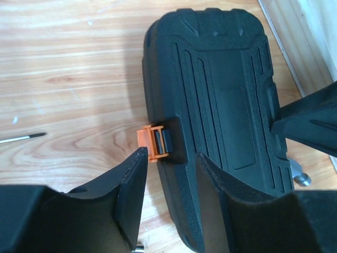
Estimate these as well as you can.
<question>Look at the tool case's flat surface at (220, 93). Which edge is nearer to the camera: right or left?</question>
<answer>Left</answer>
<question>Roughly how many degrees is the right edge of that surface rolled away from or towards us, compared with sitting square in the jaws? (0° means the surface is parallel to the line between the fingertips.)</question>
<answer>20° away</answer>
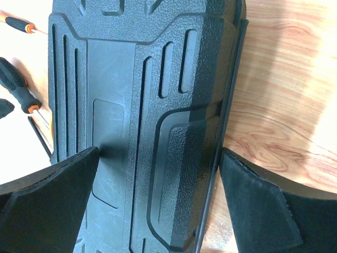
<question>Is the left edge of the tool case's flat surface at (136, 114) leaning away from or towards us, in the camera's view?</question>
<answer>Away</answer>
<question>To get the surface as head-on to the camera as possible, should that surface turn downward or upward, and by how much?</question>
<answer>Turn it 12° up</answer>
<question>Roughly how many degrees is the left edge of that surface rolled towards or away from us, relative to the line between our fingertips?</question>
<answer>30° away</answer>
